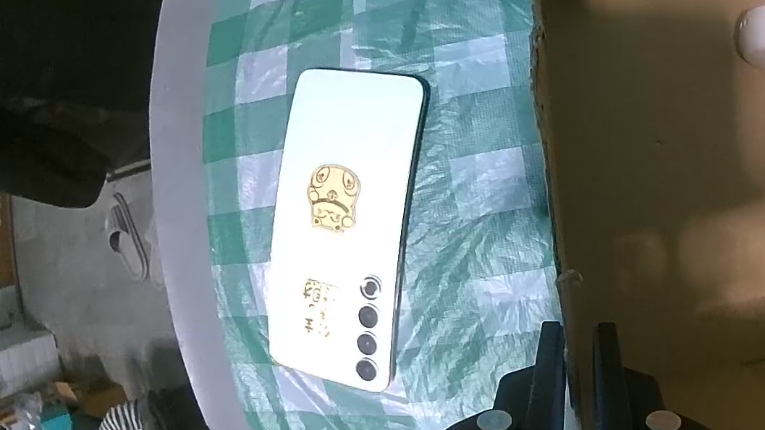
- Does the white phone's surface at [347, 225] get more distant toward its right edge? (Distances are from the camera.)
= No
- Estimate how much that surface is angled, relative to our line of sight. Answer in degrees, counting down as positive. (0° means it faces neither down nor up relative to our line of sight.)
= 4
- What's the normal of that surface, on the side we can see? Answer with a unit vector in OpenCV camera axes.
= (-0.34, 0.04, -0.94)
